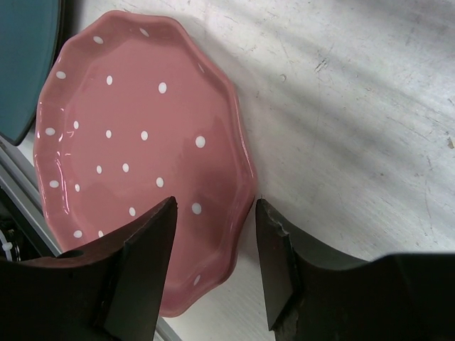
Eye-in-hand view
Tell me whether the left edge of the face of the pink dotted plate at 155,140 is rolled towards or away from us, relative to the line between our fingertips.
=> away
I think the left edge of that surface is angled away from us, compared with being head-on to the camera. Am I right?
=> yep
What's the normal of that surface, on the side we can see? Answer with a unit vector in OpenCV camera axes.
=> [-0.46, 0.09, -0.88]
